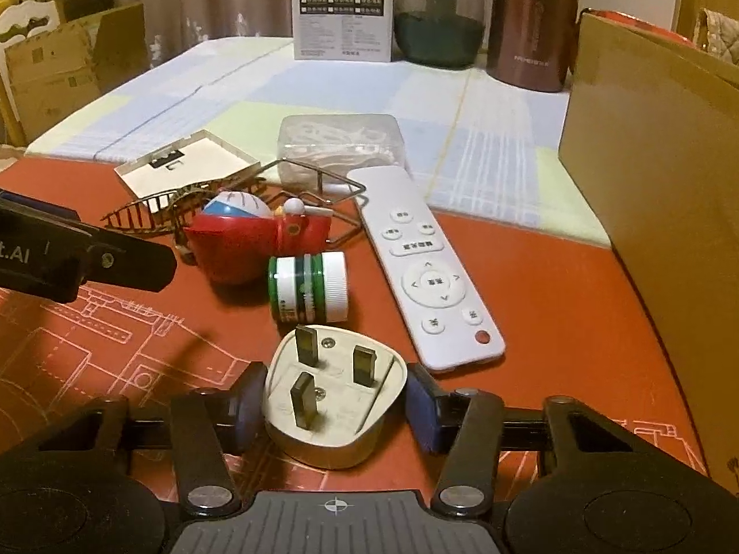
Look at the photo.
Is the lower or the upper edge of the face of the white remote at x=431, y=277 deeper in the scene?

Upper.

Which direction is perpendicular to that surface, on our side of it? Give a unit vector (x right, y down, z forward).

[0.03, -0.68, -0.73]

